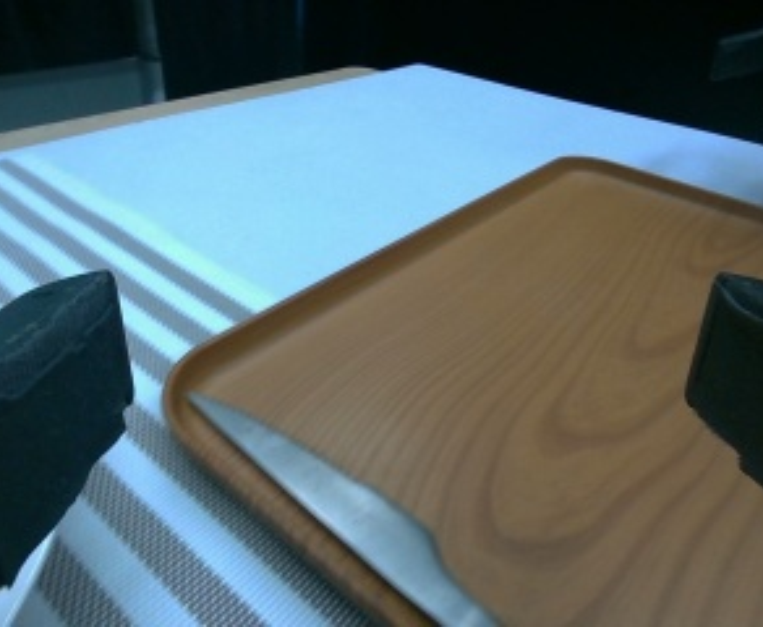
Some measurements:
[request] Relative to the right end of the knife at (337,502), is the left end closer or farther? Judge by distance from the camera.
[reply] farther
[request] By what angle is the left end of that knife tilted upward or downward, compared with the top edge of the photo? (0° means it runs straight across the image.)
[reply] up by 38°
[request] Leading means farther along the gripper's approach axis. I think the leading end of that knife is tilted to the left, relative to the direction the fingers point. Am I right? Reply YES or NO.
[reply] YES
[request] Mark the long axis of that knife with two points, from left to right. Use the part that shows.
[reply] (194,390) and (494,623)
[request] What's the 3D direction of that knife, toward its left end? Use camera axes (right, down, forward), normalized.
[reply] (-0.78, -0.42, 0.46)
